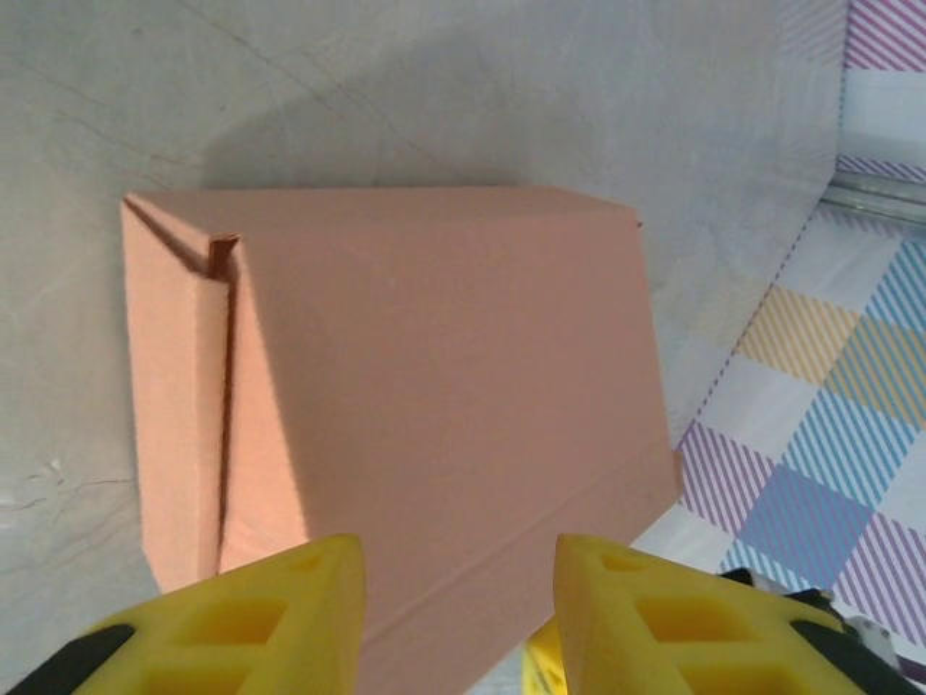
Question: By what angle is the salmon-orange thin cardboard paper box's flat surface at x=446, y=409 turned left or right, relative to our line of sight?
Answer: Right by 46°.

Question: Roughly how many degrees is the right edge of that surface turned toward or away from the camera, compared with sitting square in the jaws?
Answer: Away by 47°.

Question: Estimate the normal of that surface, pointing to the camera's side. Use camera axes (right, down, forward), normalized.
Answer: (0.74, 0.05, -0.67)

